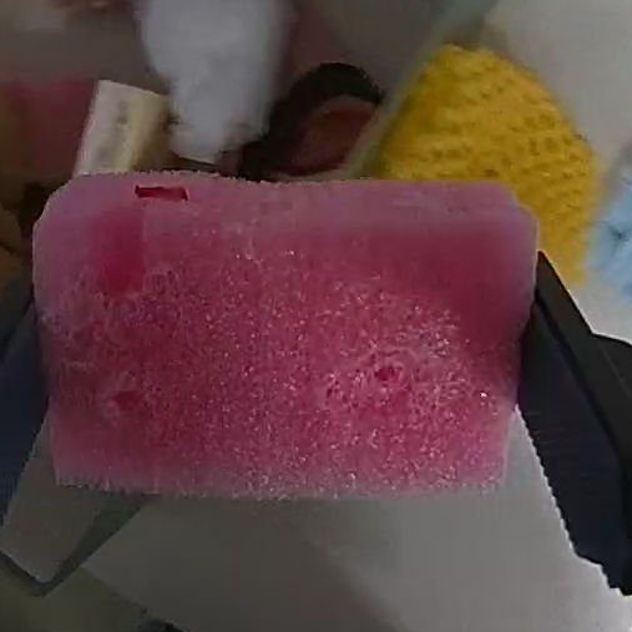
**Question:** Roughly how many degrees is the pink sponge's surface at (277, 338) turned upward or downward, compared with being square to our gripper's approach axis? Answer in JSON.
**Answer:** {"direction": "up", "degrees": 10}

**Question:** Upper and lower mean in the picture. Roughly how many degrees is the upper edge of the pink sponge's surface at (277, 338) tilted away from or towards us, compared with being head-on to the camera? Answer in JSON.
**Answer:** {"direction": "towards", "degrees": 25}

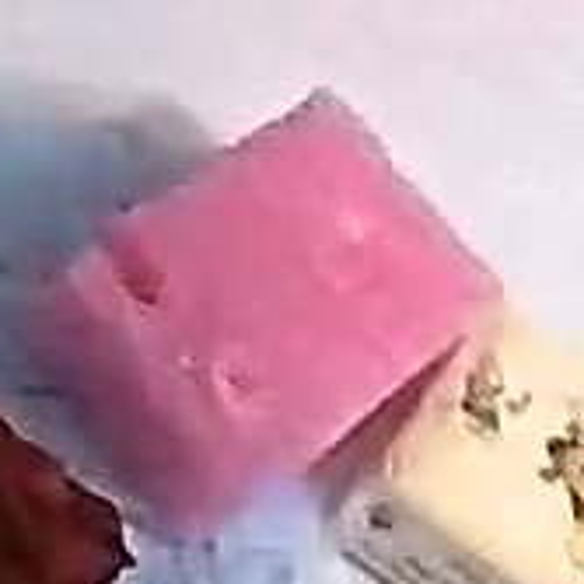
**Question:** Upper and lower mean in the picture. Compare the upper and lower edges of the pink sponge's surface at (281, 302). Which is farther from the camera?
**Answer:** the upper edge

